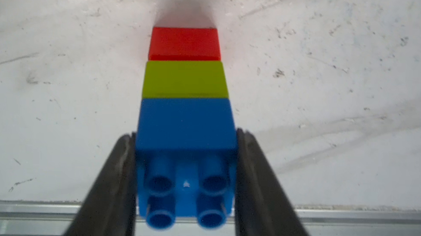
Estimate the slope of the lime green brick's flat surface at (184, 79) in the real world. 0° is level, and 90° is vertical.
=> 88 degrees
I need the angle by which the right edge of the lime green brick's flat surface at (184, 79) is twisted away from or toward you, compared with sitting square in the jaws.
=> 0 degrees
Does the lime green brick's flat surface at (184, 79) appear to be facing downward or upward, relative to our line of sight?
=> upward
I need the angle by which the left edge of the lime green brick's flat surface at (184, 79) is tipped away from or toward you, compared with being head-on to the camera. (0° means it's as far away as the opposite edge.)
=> 0 degrees
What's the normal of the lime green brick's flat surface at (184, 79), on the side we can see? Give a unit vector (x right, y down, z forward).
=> x=0.06, y=-0.66, z=-0.75
